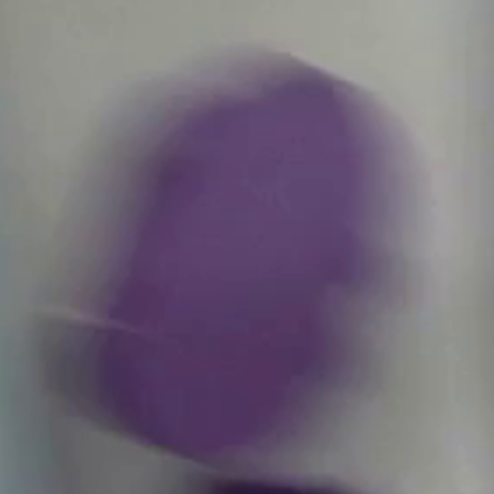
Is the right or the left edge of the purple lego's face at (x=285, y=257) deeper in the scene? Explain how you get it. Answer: Normal (right, down, forward): x=0.34, y=-0.01, z=-0.94
Result: The right edge.
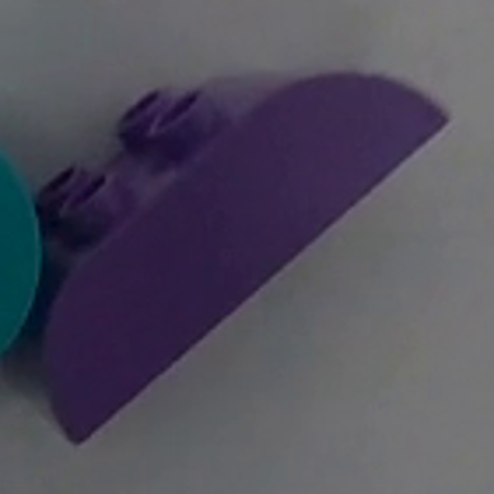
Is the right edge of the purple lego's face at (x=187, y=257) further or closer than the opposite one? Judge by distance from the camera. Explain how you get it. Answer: Normal (right, down, forward): x=0.34, y=0.09, z=-0.94
Result: Further.
